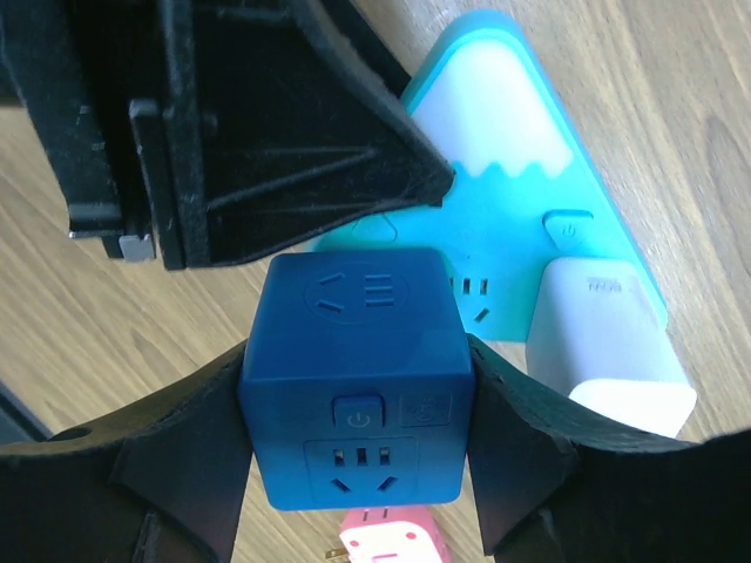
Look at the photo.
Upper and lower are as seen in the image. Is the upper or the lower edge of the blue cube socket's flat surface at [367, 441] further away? lower
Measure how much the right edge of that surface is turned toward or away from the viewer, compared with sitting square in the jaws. 2 degrees away
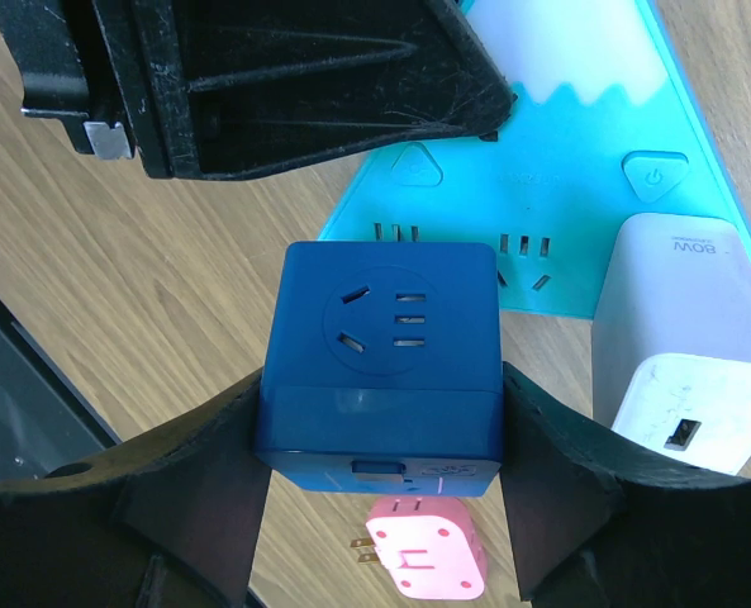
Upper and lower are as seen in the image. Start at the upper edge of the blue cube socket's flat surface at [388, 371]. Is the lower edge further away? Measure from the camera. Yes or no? no
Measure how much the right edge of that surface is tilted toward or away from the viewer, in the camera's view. 3 degrees toward
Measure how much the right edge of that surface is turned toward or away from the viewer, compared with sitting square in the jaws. 1 degree toward
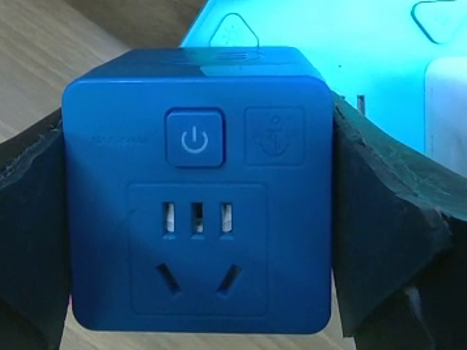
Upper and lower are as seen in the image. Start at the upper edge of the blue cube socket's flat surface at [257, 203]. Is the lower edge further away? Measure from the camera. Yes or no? yes
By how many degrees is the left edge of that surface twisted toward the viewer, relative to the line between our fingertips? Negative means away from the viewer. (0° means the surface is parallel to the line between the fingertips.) -2
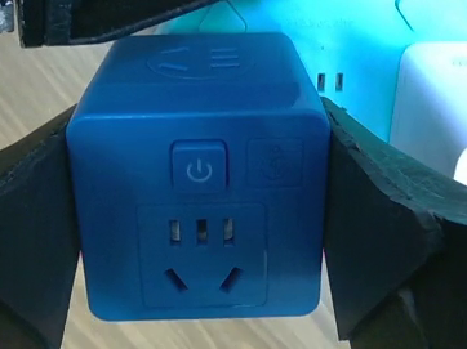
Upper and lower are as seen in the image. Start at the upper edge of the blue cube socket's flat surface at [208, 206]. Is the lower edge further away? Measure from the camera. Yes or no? yes
